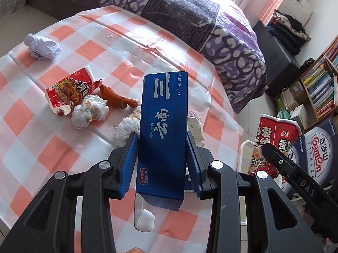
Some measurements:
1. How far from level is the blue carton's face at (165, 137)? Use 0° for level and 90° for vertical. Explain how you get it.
Normal (right, down, forward): x=-0.16, y=-0.12, z=-0.98
Up: x=0.35, y=-0.37, z=-0.86
Result: 33°
